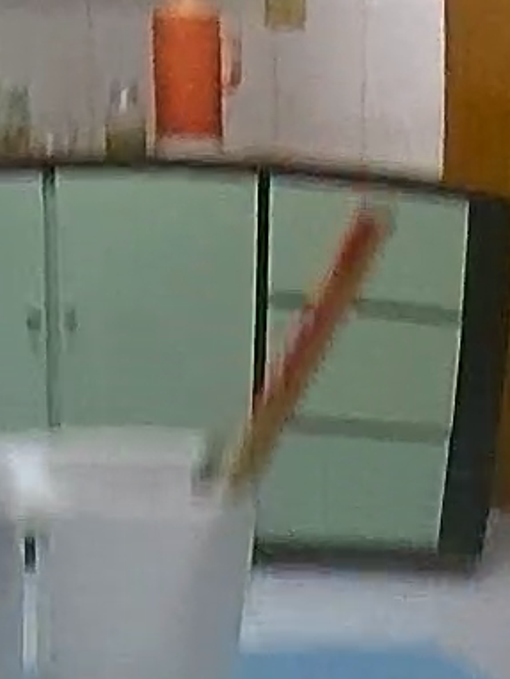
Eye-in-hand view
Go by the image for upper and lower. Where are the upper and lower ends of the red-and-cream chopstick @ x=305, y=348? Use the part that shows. x=381, y=207 and x=229, y=492
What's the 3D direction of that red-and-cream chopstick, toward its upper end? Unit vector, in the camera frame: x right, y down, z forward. x=0.44, y=-0.87, z=-0.21
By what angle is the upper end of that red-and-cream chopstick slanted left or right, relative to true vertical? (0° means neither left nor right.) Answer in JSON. {"direction": "right", "degrees": 24}
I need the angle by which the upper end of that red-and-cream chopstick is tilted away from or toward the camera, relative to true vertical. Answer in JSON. {"direction": "toward", "degrees": 4}
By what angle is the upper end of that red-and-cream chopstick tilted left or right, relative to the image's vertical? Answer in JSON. {"direction": "right", "degrees": 28}
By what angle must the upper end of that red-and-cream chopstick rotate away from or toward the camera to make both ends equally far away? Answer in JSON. {"turn": "away", "degrees": 12}
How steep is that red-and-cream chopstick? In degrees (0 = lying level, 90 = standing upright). 66°
